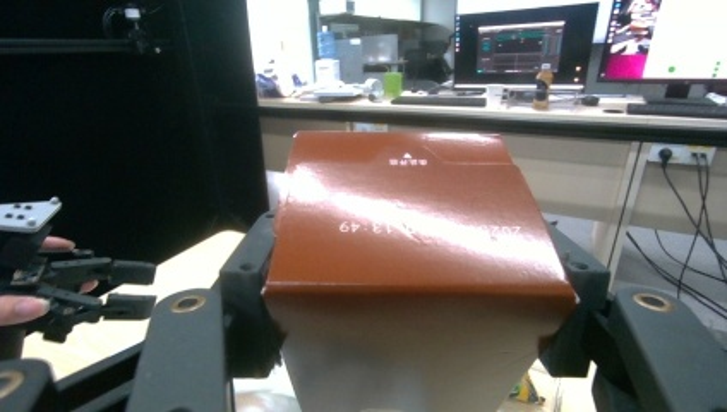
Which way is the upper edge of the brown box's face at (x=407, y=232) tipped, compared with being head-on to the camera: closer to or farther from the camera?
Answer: Farther
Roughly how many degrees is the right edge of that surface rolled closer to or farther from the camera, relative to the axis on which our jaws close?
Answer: 0°
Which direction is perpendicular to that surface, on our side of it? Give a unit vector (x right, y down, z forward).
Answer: x=0.00, y=-0.72, z=-0.70
